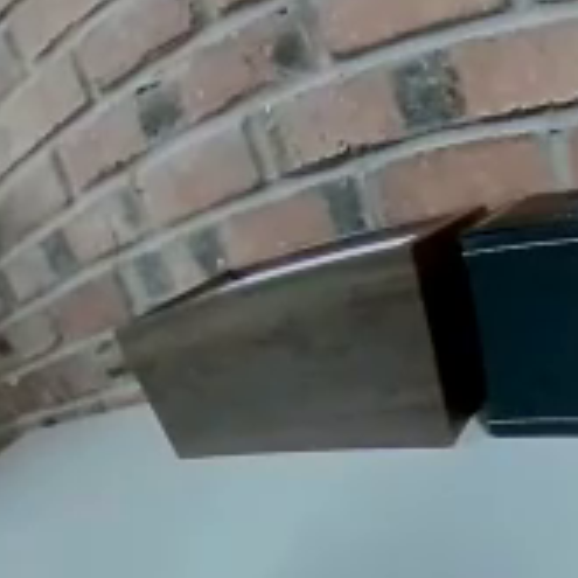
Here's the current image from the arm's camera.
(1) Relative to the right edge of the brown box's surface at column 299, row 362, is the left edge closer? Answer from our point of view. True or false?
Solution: false
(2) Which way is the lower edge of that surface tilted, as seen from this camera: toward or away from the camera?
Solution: away from the camera
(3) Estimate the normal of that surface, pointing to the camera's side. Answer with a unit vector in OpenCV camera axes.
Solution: x=-0.49, y=0.31, z=-0.81
